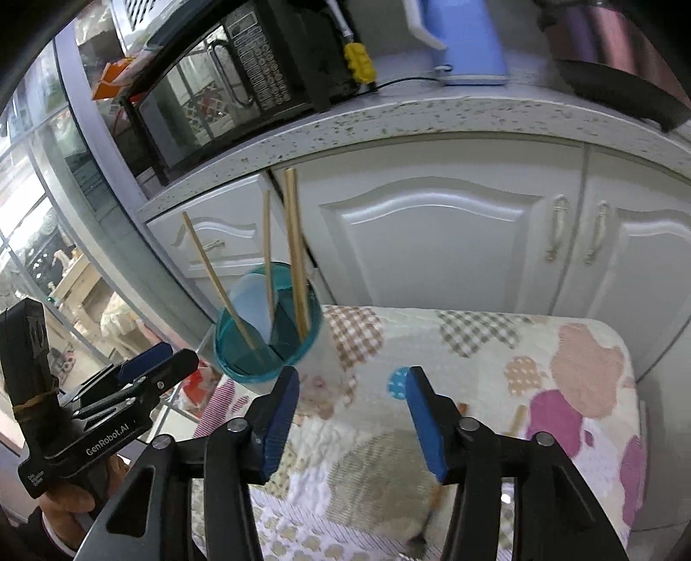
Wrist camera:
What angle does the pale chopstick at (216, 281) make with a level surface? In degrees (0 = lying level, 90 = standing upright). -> 67°
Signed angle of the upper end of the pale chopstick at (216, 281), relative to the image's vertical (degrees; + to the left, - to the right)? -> 27
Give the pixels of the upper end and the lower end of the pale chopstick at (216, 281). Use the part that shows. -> (183, 211) and (255, 350)
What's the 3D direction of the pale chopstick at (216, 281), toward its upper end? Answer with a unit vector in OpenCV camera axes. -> (-0.37, -0.88, -0.28)
